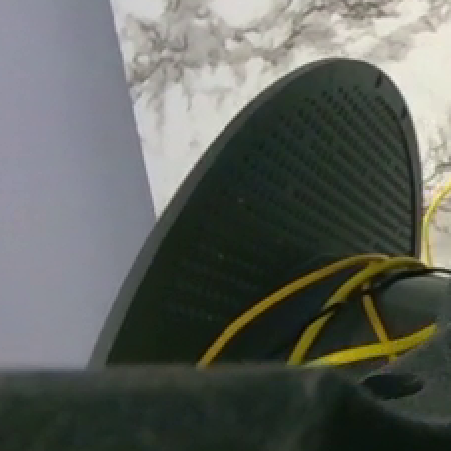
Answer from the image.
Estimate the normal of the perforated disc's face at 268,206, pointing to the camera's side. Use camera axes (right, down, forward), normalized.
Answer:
x=0.72, y=0.13, z=-0.69
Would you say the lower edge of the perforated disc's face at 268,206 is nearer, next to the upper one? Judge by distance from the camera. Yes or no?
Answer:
No.
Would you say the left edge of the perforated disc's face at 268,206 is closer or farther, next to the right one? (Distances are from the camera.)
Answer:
Closer.
